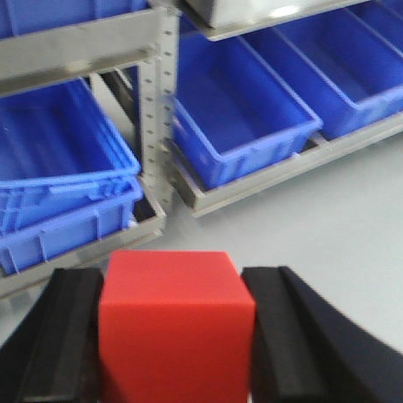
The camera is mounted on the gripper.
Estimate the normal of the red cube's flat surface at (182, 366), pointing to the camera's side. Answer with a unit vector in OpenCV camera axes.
(0.19, 0.29, -0.94)
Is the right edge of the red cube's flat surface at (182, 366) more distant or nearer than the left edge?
more distant
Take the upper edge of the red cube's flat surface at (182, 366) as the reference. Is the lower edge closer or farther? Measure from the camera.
farther
